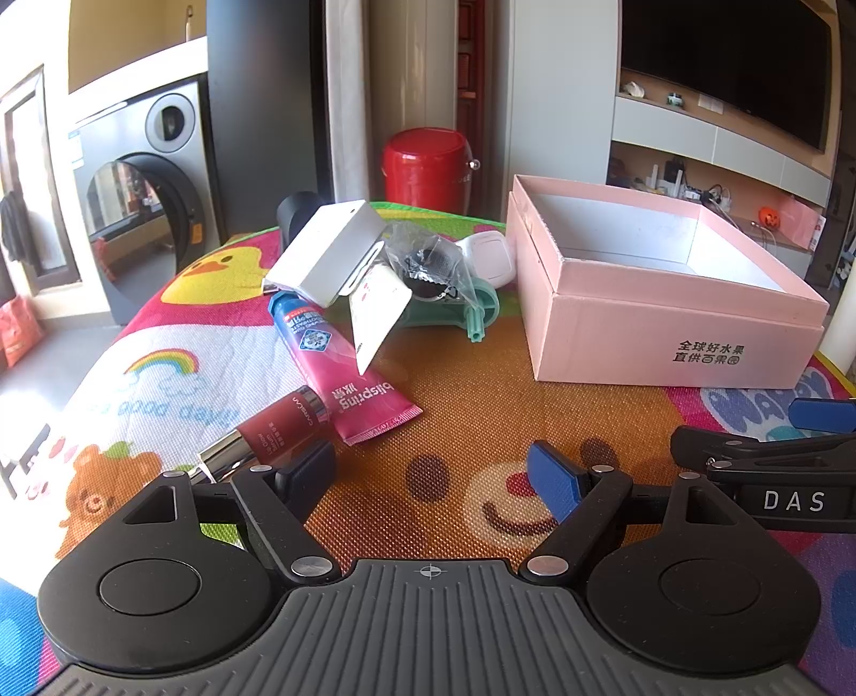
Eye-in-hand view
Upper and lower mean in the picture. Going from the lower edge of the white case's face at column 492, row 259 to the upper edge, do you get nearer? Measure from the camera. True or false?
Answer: false
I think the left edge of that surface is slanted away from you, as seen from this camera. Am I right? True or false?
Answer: false
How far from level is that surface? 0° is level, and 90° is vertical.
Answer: 53 deg
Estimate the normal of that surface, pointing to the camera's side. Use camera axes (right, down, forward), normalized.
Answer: [0.48, -0.10, -0.87]
